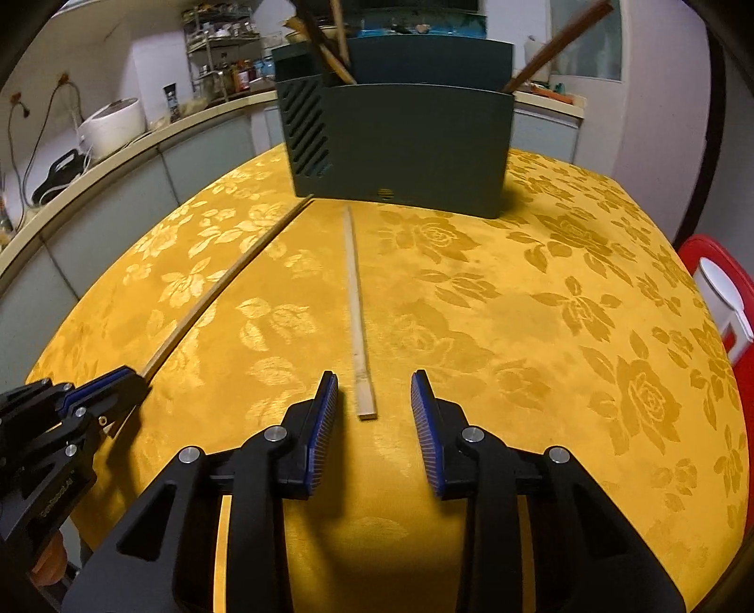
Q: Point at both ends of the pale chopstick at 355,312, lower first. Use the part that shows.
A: 365,419 and 347,205
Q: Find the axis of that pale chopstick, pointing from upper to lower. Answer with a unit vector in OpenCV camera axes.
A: x=0.11, y=0.70, z=-0.70
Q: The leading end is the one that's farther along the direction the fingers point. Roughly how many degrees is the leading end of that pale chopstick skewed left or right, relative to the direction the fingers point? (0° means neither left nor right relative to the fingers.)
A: Left by 7 degrees
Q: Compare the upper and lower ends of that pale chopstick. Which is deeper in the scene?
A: The upper end
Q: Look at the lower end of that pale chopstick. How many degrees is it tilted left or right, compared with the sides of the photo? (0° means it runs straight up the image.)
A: Right by 5 degrees
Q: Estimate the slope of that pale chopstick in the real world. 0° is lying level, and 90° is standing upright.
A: 1 degree
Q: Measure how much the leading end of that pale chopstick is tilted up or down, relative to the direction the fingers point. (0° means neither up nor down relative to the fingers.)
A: Up by 31 degrees
